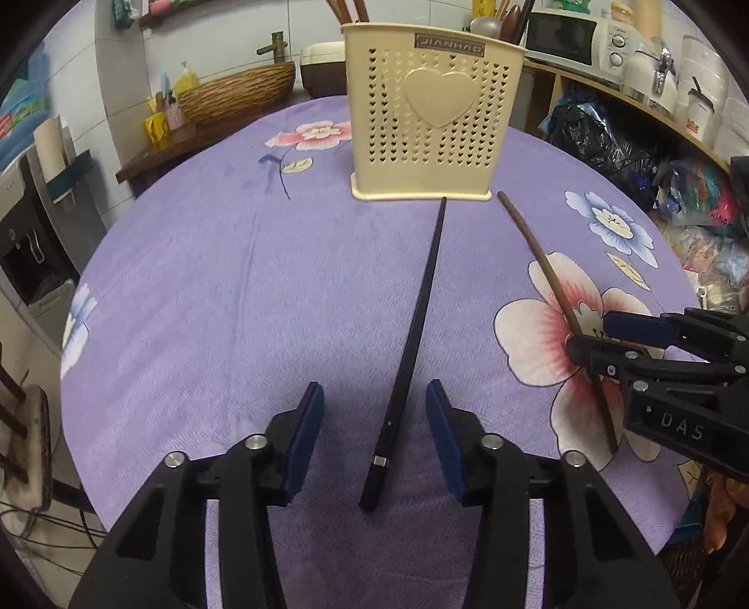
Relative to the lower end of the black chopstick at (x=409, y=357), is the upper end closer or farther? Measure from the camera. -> farther
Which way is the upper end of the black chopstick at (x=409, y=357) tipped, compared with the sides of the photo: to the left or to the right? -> right
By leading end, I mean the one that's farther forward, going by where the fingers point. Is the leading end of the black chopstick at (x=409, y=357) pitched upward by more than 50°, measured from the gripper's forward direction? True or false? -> false
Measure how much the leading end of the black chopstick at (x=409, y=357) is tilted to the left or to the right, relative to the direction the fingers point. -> right by 20°
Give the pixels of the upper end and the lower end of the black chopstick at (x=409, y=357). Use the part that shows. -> (x=444, y=199) and (x=365, y=512)
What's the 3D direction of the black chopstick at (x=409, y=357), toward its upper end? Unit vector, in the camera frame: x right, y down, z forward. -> [0.27, -0.73, 0.62]
